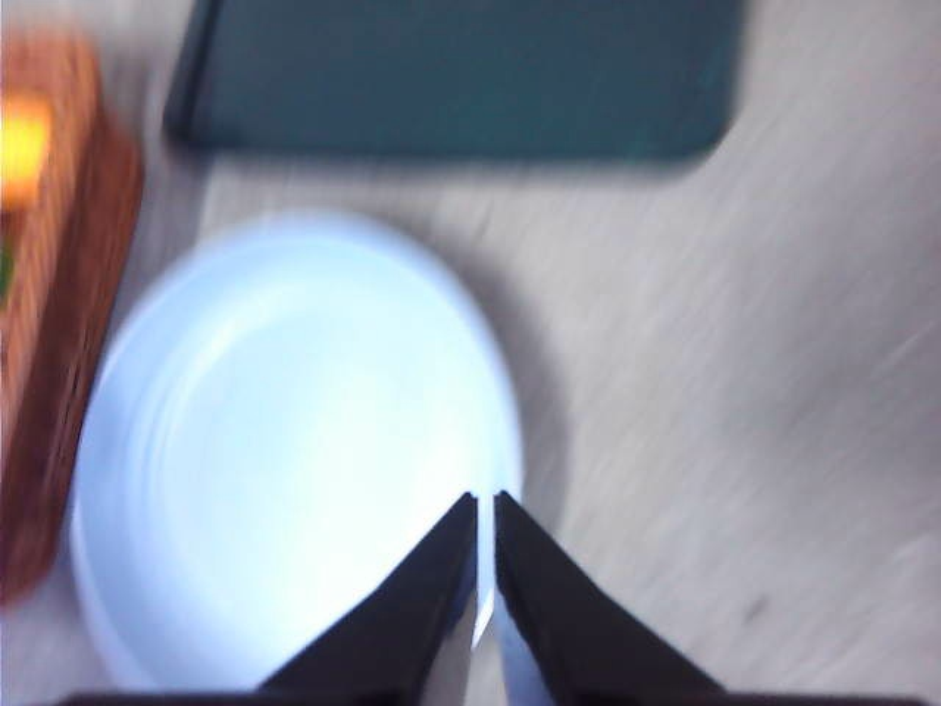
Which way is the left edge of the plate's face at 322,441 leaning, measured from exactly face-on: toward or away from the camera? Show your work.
Normal (right, down, forward): x=-0.38, y=-0.19, z=-0.91
Result: Away from the camera.
